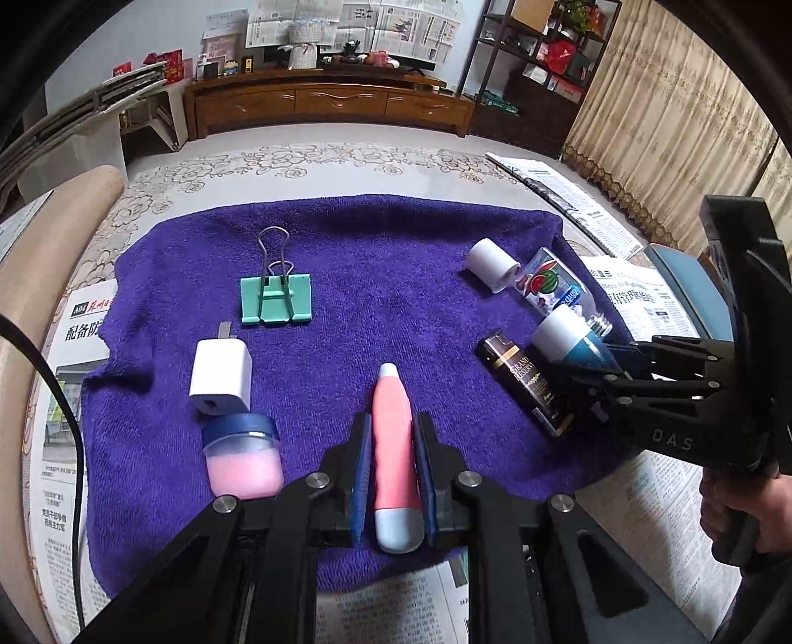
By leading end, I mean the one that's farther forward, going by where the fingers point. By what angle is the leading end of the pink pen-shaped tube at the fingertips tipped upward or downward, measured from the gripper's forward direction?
37° upward
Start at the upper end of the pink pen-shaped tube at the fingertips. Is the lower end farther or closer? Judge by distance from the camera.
Closer
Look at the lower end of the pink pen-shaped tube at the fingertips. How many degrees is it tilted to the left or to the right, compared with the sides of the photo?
5° to the right
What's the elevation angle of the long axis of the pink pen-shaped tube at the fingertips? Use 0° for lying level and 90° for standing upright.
4°
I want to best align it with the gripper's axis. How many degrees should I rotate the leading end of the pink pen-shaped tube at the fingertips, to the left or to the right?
Turn it 5° to the right
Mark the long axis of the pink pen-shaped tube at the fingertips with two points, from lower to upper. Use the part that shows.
<403, 553> and <387, 363>
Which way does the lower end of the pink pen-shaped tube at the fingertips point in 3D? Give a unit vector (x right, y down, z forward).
[0.08, 0.74, -0.67]
